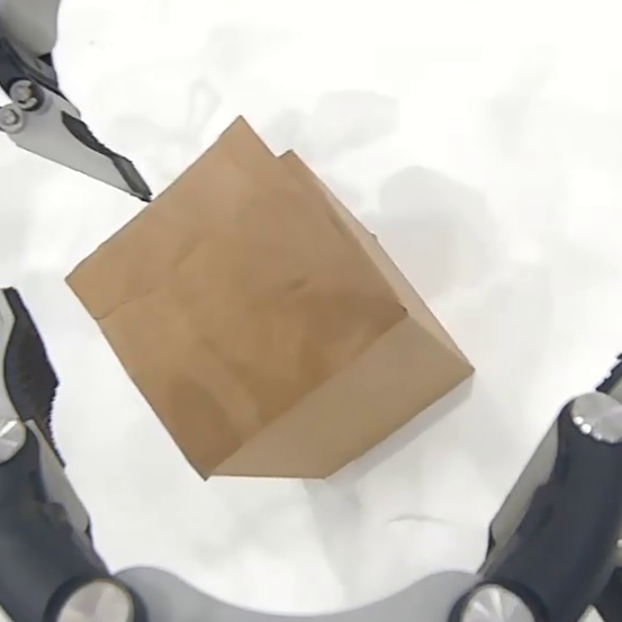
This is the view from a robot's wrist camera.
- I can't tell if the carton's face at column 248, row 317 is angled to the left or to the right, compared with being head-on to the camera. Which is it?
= left
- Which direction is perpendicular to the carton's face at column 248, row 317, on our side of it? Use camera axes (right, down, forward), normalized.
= [-0.32, -0.11, -0.94]
